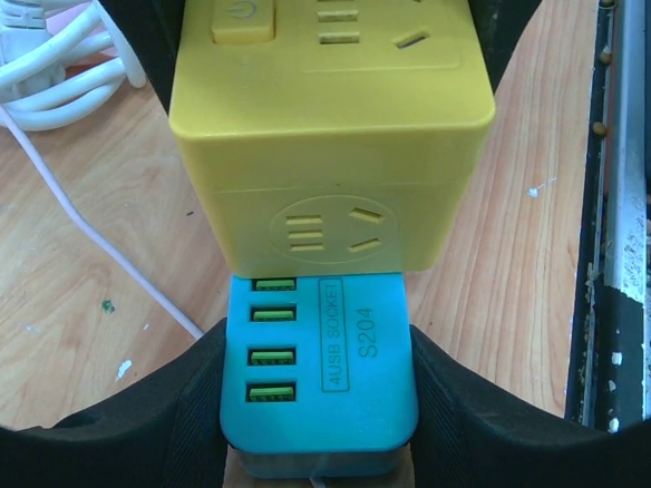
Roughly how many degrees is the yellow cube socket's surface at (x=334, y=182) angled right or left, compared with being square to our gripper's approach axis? 3 degrees right
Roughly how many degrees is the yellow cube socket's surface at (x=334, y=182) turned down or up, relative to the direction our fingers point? 11 degrees down
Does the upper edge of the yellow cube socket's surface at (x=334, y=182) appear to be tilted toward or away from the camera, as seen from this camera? toward the camera
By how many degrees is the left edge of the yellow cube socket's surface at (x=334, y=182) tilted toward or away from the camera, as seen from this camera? 4 degrees toward the camera
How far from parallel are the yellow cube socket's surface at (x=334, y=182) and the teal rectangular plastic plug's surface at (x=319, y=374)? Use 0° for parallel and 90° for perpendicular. 89 degrees
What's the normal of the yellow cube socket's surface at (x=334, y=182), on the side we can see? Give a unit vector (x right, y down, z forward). x=0.04, y=0.85, z=-0.53
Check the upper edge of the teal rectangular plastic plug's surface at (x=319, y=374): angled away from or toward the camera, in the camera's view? away from the camera
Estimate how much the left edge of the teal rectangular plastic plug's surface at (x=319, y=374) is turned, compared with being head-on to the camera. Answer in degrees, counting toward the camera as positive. -2
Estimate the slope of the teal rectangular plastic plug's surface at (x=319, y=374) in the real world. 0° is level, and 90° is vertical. 1 degree
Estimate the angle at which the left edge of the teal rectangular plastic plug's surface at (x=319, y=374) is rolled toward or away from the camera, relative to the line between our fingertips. 1 degree away from the camera
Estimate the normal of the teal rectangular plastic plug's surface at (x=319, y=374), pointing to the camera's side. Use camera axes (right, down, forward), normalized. x=-0.02, y=-0.55, z=-0.83
